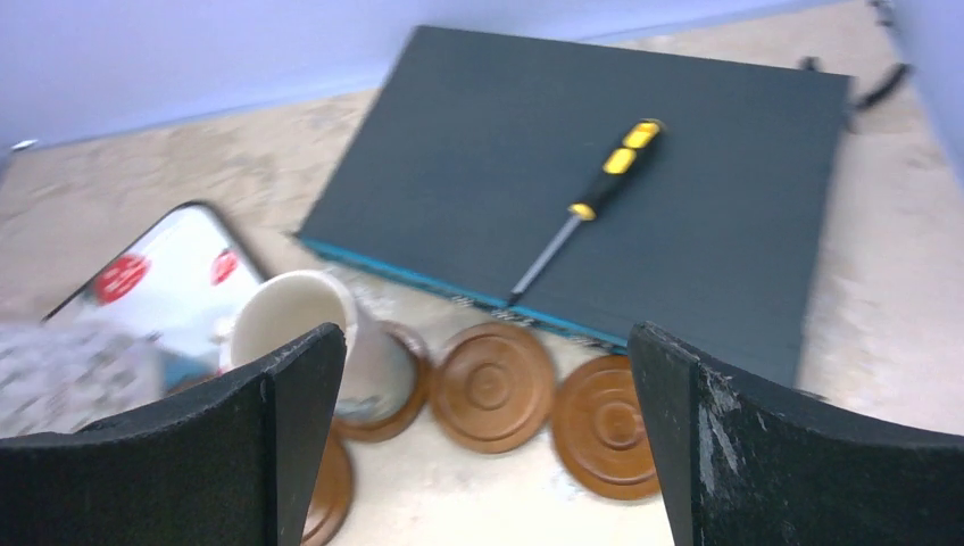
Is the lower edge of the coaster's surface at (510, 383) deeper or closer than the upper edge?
closer

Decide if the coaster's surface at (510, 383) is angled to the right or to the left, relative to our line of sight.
left

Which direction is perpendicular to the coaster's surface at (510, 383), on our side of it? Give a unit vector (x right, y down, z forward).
x=-0.25, y=-0.40, z=-0.88

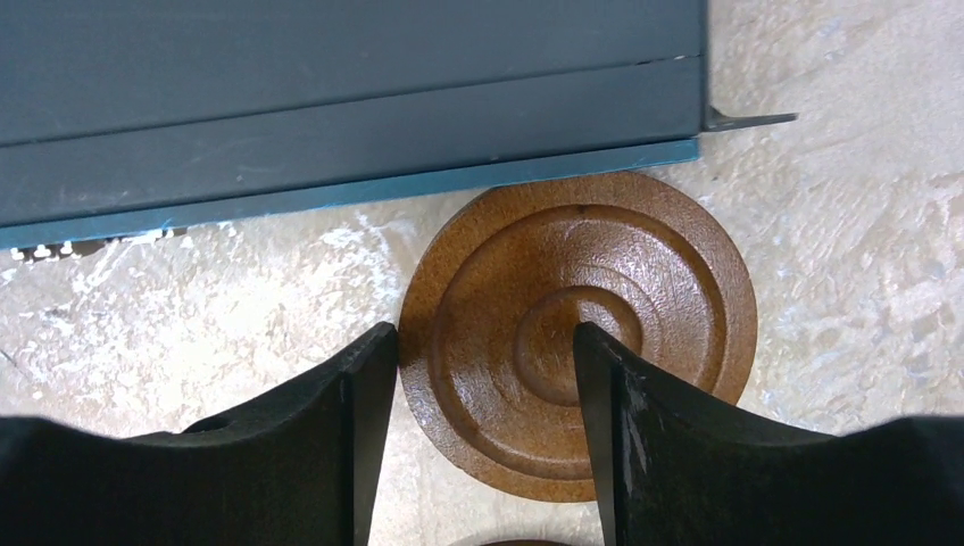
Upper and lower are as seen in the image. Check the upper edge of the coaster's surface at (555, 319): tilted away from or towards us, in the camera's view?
towards

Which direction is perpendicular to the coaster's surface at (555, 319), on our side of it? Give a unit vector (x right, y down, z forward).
x=-0.01, y=0.25, z=-0.97

